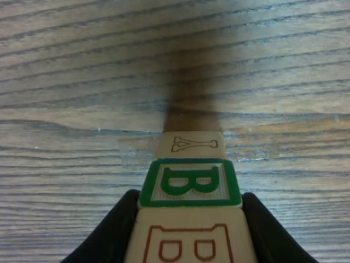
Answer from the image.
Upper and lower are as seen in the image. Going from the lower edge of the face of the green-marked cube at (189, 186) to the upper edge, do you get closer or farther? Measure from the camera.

farther

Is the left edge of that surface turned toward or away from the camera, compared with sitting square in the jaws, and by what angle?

toward the camera by 1°

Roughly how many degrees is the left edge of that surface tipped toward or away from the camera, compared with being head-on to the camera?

0°

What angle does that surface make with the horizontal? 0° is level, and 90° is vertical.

85°

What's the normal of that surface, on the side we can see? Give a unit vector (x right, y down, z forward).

x=-0.01, y=-0.91, z=-0.43

